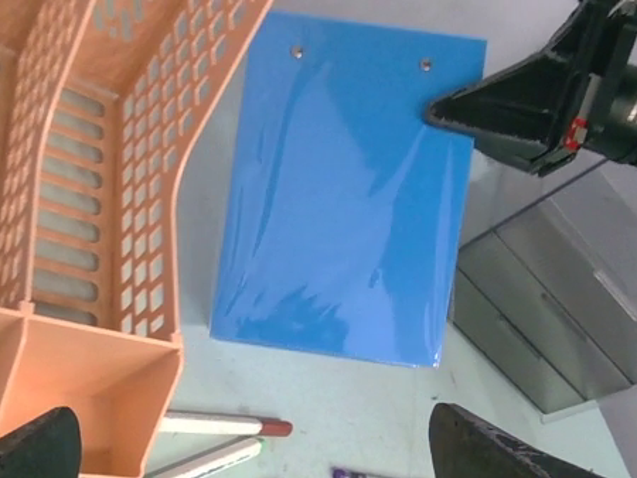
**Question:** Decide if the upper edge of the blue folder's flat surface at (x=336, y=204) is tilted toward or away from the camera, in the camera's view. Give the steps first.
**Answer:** Normal (right, down, forward): (0.06, -0.20, -0.98)
Result: Away

